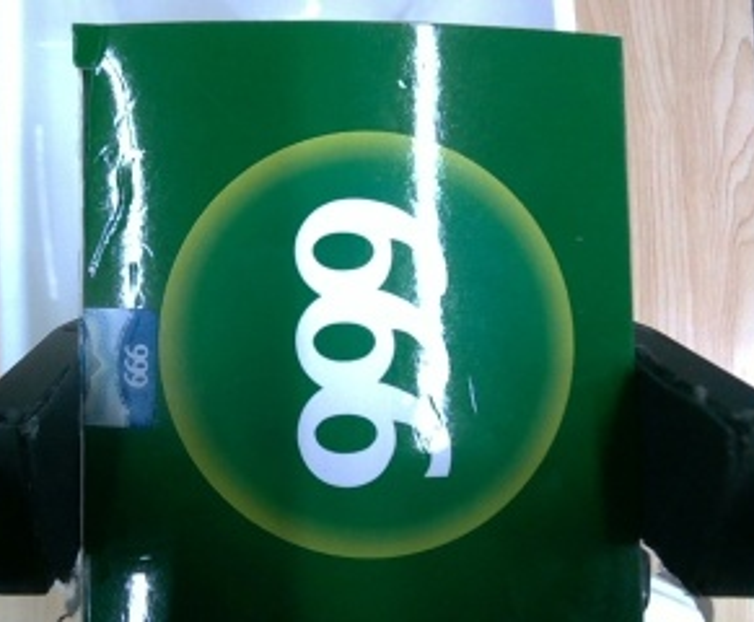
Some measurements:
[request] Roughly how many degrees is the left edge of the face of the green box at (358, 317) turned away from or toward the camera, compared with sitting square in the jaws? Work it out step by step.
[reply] Normal (right, down, forward): [0.17, 0.00, -0.99]
Line between the fingertips: [0.99, 0.01, 0.14]
Result: Toward the camera by 2°.
